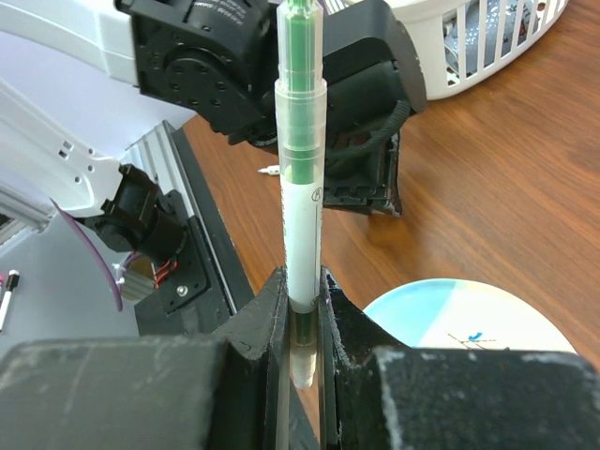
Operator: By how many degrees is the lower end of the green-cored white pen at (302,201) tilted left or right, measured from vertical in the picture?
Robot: 1° right
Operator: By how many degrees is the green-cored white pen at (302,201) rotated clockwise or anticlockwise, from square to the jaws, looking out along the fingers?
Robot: 0°
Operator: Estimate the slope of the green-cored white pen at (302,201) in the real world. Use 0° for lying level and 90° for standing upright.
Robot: 58°
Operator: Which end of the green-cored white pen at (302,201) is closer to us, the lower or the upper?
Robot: The upper end
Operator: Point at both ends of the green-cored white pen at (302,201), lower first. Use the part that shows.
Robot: (304,387) and (300,0)
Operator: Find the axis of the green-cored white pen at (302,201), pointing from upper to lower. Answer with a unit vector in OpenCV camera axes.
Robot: (0.01, 0.80, 0.60)
